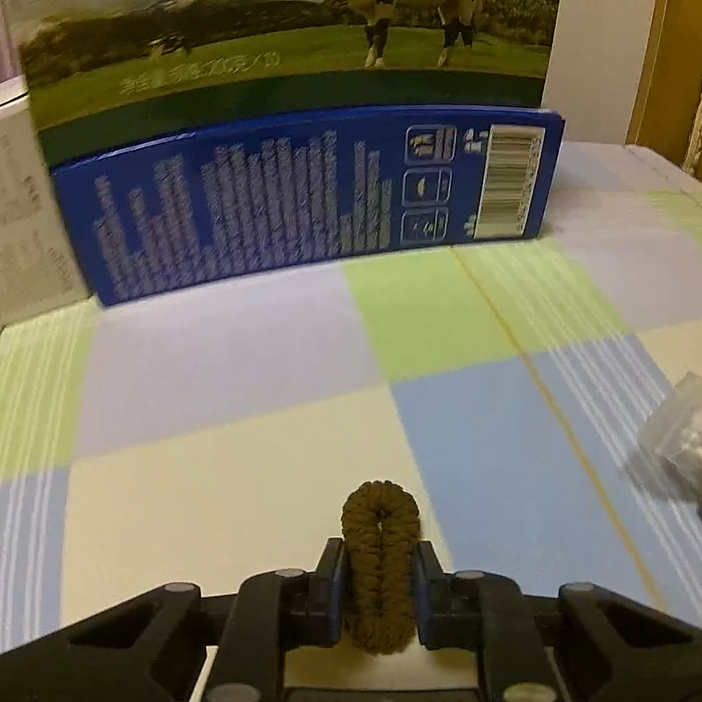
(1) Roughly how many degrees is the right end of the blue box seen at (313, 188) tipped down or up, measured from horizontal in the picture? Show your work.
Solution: Ends: right (567, 173); left (65, 246)
Result: 8 deg up
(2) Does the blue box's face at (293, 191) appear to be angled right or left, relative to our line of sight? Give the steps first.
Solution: Normal (right, down, forward): x=0.25, y=0.64, z=-0.72
Result: right
